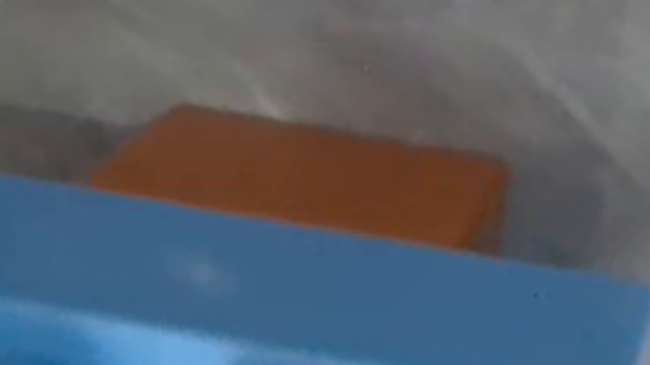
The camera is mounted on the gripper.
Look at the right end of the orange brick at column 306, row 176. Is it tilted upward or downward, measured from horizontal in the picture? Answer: Downward.
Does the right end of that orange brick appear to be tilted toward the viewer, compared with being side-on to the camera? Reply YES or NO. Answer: YES
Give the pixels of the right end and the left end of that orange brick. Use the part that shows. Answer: column 503, row 209 and column 97, row 140
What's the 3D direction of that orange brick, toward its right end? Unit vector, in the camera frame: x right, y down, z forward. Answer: (0.94, 0.17, -0.31)
